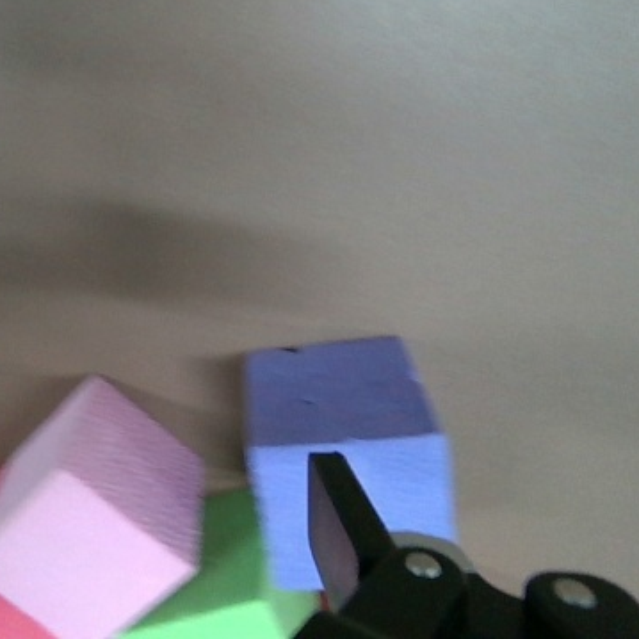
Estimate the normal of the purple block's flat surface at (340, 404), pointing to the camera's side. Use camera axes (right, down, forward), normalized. [-0.09, -0.84, -0.54]
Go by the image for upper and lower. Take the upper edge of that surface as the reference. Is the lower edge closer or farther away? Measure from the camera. Closer.
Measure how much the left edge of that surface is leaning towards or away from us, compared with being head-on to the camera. 6 degrees away from us.
